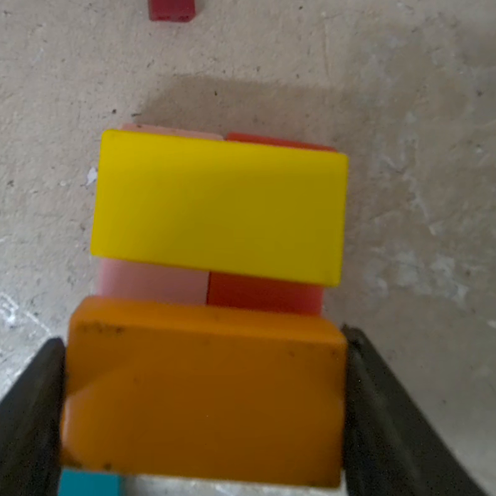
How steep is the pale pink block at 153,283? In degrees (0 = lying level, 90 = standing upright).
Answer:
0°
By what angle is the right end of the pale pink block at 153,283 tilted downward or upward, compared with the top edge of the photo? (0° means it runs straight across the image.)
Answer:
7° downward
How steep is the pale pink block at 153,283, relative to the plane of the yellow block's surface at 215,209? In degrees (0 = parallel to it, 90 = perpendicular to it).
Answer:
1°
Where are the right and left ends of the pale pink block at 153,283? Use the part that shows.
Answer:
207,290 and 97,276
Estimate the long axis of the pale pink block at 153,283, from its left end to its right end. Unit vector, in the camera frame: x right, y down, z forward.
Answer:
x=0.99, y=0.09, z=0.09
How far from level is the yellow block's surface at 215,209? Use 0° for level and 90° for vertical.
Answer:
1°
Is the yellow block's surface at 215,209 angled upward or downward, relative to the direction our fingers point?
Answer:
upward
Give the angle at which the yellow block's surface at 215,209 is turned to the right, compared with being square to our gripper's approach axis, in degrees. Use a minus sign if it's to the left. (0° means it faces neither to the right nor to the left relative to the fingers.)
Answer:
-3
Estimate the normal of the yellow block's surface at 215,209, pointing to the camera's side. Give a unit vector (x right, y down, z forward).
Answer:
x=0.09, y=0.17, z=-0.98
